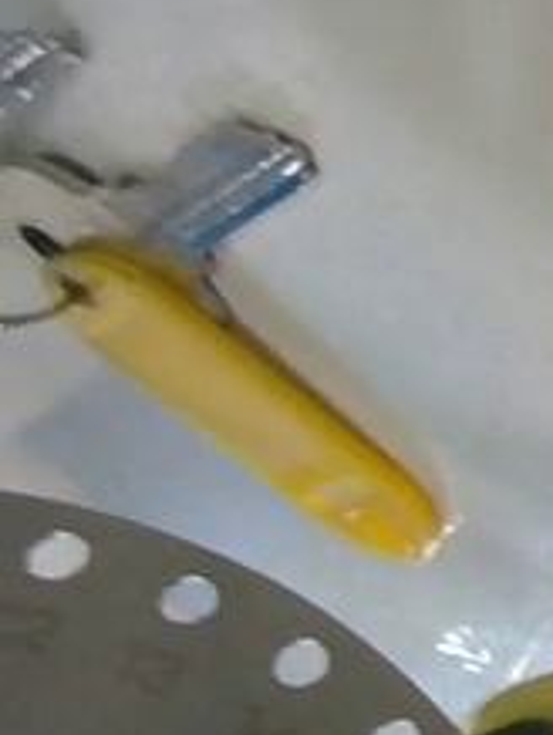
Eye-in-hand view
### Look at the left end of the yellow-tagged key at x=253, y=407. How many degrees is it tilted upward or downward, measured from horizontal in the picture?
39 degrees up

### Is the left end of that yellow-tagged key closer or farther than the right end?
closer

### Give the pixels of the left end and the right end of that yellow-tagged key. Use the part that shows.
x=61, y=251 and x=430, y=551

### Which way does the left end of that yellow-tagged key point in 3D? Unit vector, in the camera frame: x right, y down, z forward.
(-0.71, -0.69, -0.14)

